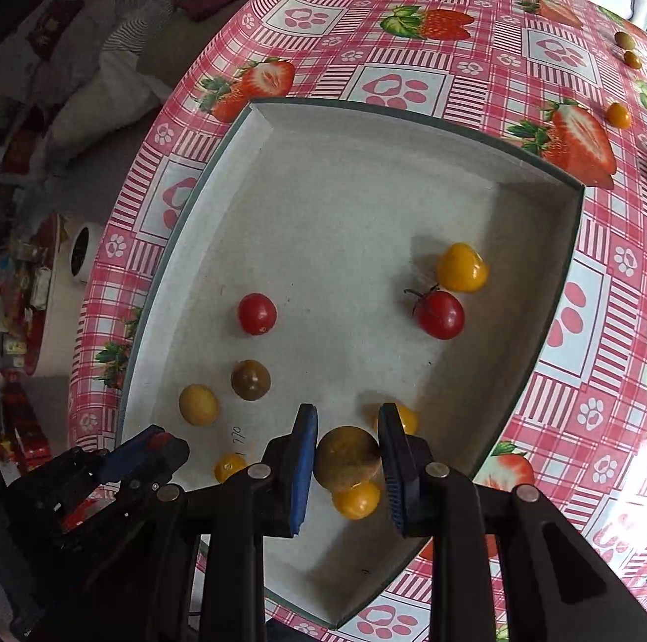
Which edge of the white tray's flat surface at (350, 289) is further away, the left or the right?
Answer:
the left edge
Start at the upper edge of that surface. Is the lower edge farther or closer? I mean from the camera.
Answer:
closer
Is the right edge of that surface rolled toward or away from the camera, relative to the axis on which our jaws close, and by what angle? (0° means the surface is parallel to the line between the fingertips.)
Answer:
16° toward the camera
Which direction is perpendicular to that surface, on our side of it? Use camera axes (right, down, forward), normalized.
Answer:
(-0.35, -0.09, -0.93)
